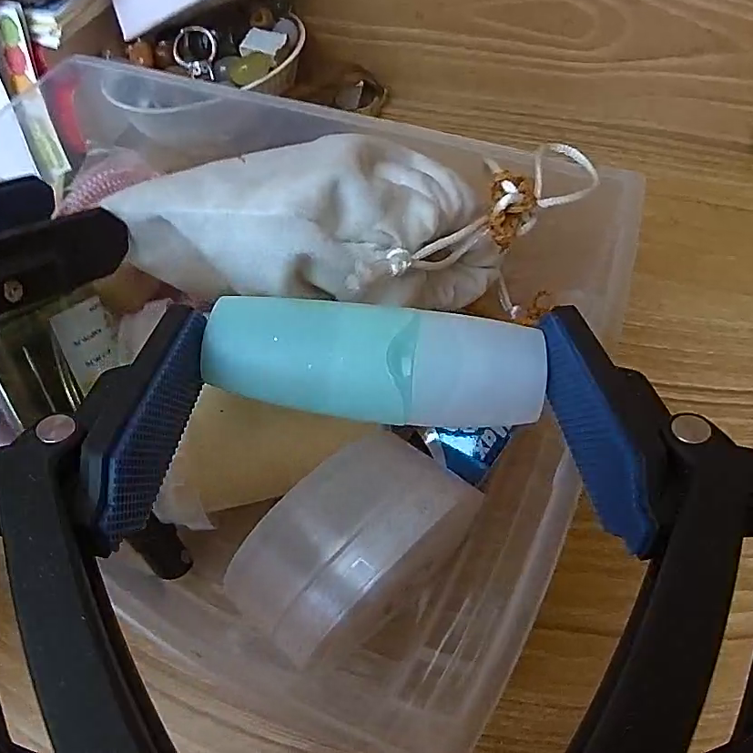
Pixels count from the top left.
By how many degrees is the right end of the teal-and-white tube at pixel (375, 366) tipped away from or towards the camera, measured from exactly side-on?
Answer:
Towards the camera by 2°
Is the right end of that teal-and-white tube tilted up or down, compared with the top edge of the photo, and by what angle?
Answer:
Down by 7°
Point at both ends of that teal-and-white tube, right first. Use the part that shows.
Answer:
(549, 380) and (203, 340)
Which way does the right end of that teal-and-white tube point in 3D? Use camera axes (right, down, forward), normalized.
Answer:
x=0.99, y=0.12, z=-0.03
